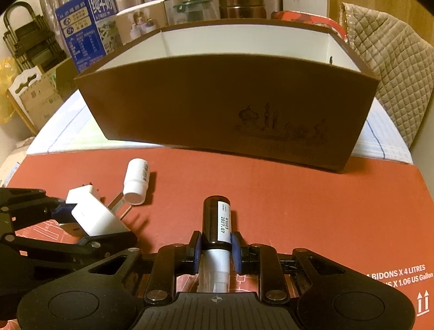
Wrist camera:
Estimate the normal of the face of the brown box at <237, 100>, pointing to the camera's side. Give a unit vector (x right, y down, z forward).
(-0.29, 0.75, -0.59)
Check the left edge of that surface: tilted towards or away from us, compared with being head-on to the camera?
away from us
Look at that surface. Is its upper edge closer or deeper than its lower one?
closer
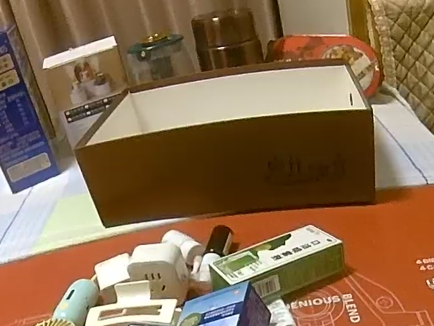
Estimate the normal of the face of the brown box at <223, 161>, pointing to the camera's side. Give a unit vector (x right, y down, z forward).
(-0.11, 0.46, -0.88)
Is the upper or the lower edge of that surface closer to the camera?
the upper edge
